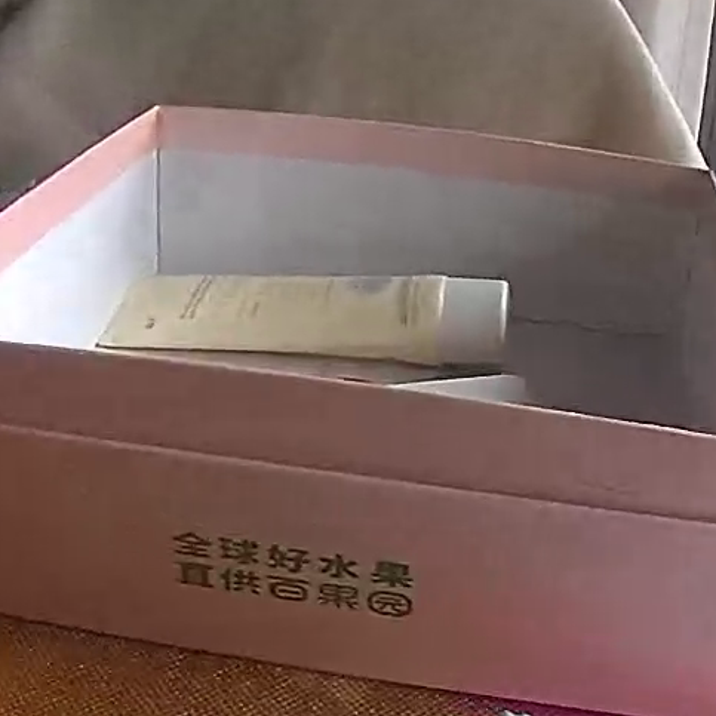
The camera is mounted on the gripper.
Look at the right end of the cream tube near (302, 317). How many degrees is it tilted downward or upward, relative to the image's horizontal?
Down by 2 degrees.
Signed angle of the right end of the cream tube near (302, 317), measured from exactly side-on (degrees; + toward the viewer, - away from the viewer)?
16
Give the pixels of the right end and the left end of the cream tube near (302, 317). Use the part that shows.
(506, 327) and (99, 311)
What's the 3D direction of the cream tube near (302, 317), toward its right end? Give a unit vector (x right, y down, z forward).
(0.97, 0.05, -0.22)
